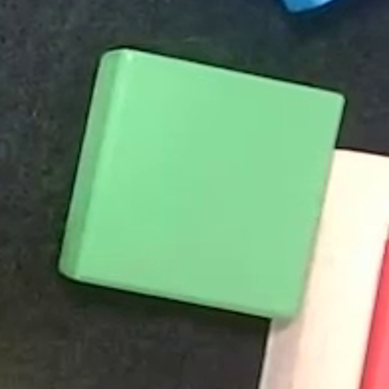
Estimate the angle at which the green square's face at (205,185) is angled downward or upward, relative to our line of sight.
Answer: down by 3°
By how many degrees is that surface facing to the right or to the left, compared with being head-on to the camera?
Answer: right by 25°
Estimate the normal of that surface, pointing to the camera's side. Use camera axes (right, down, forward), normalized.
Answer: x=0.42, y=0.06, z=-0.91
